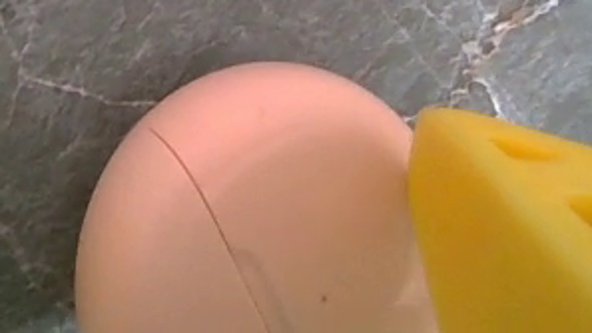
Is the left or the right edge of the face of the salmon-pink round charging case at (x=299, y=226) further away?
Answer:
Right
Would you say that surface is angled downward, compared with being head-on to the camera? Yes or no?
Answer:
Yes
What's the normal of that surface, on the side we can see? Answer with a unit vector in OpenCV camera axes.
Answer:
[0.51, 0.17, -0.84]
